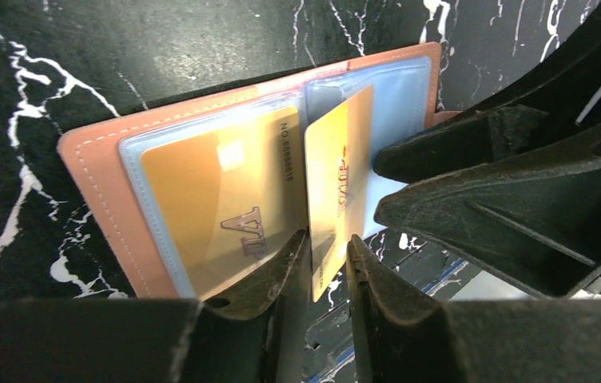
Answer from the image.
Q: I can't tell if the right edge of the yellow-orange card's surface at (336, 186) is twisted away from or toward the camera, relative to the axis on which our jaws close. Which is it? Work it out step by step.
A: Normal (right, down, forward): [0.79, 0.30, -0.54]
Line between the fingertips: [1.00, 0.00, -0.09]
Result: away
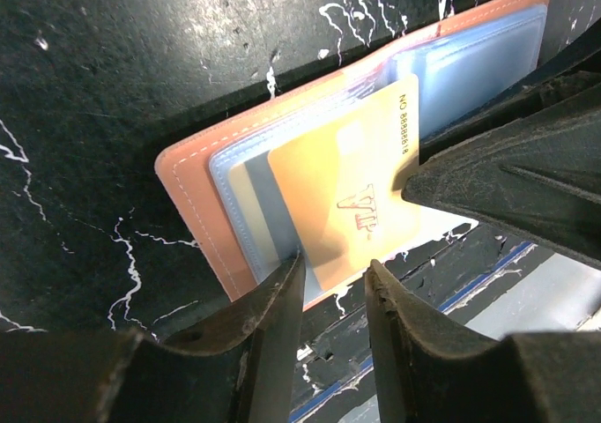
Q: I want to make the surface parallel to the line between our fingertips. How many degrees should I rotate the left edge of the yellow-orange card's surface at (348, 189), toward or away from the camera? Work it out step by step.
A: Normal (right, down, forward): [0.42, 0.52, -0.74]
Line between the fingertips: [1.00, 0.00, -0.09]
Result: turn it away from the camera by 29 degrees
